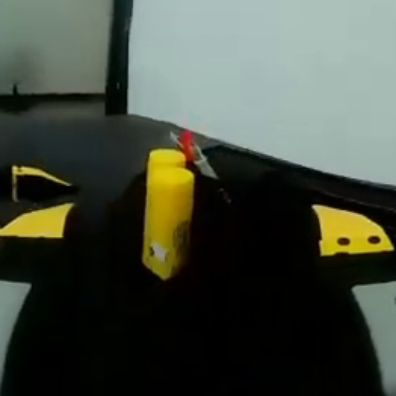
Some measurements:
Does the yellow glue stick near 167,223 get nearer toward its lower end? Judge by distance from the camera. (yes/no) No.
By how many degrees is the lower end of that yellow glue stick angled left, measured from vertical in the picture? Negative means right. 7
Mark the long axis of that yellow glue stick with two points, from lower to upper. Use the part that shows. 161,278 and 174,167
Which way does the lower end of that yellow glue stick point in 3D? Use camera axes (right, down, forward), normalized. [-0.13, 0.89, 0.44]
